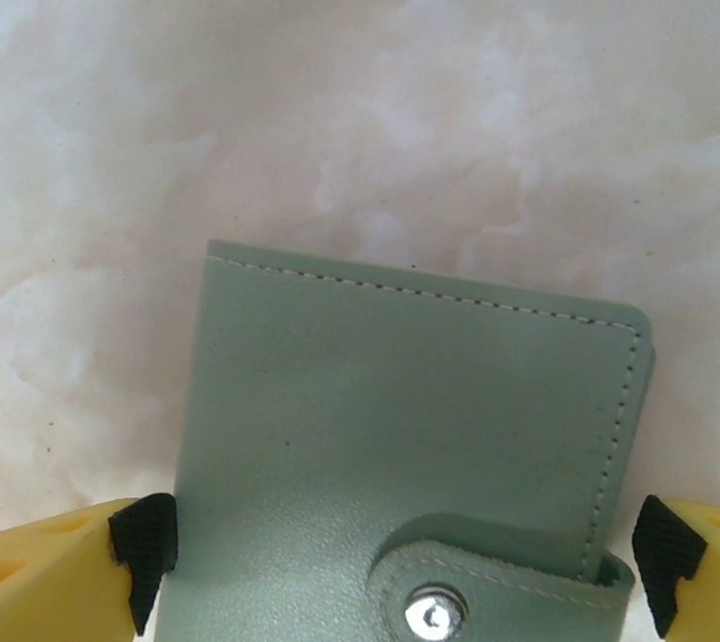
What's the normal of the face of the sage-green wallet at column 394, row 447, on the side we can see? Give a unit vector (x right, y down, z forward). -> [-0.16, 0.07, -0.98]
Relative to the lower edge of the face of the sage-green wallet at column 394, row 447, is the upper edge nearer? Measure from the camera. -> Yep
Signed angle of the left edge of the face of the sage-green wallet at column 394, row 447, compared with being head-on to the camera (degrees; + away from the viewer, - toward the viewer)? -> 6
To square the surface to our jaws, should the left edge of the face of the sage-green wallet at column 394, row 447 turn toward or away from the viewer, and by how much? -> Turn it 5° toward the viewer
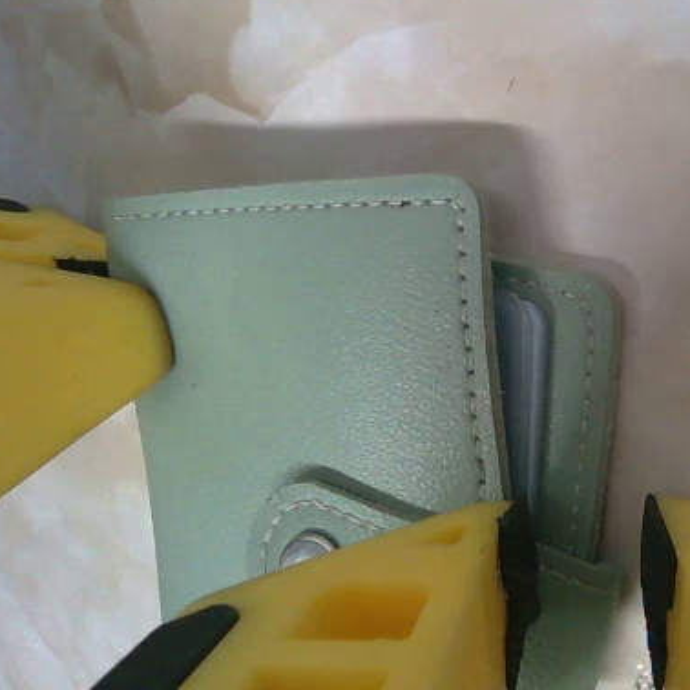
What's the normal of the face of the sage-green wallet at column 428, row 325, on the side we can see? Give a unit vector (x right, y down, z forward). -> [-0.60, 0.32, -0.73]
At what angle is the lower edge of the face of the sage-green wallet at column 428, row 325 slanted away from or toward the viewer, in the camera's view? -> 21° away from the viewer
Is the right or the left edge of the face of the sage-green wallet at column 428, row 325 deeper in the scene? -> The left edge
